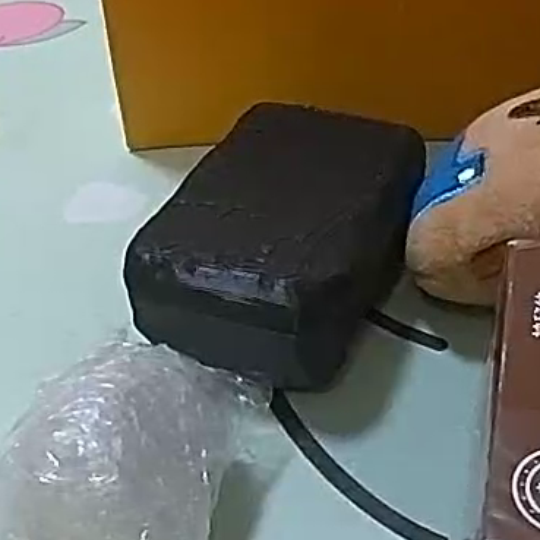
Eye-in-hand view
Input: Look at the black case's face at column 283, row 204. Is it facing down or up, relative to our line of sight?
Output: up
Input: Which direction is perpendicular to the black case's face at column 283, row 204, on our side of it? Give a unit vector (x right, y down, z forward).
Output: (-0.03, -0.75, -0.66)
